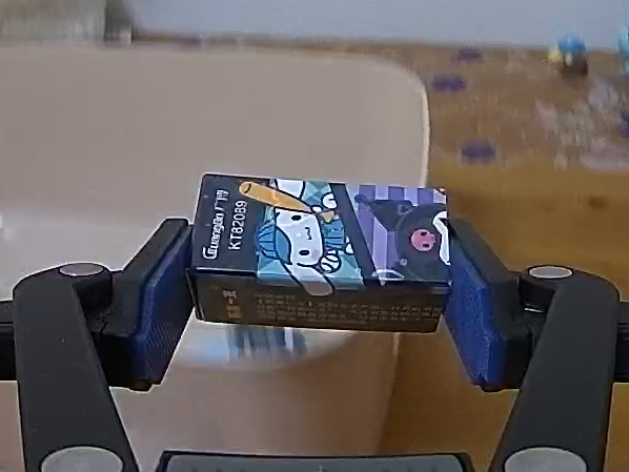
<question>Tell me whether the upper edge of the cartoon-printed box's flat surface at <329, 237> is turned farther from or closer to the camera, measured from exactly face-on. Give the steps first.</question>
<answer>Normal (right, down, forward): (0.02, -0.64, -0.77)
Result: Farther from the camera.</answer>
